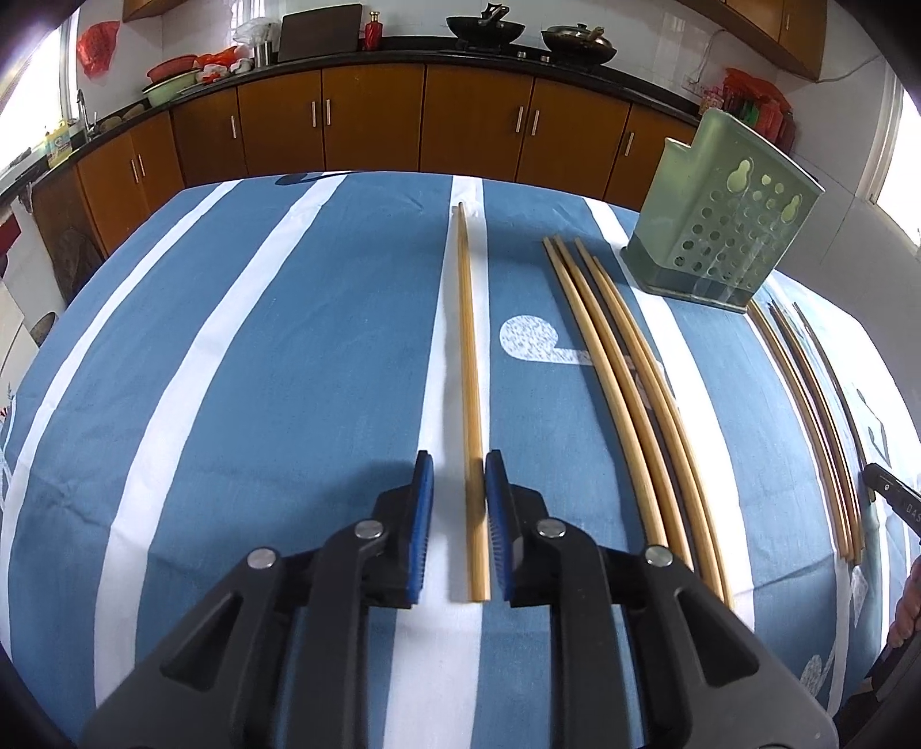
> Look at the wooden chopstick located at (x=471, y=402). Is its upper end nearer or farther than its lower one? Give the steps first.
Ends: upper (x=460, y=203); lower (x=480, y=601)
Axis, lower to upper (right, down, forward): [-0.02, -0.79, 0.61]
Result: farther
